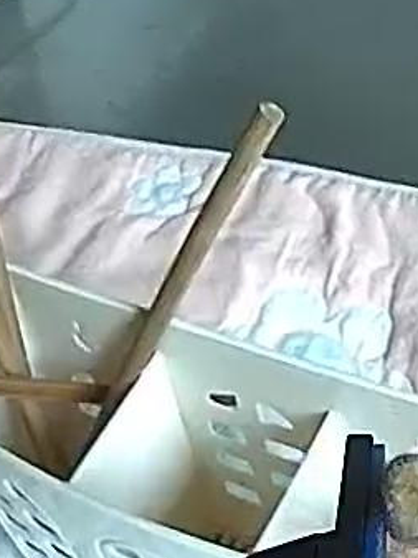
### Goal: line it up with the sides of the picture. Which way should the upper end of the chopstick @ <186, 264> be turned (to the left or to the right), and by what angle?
turn it 29° left

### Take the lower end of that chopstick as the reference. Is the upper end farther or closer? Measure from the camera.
closer

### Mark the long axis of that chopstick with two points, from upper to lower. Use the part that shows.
<275, 104> and <100, 424>

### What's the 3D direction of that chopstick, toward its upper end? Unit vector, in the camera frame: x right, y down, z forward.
x=0.39, y=-0.68, z=-0.62

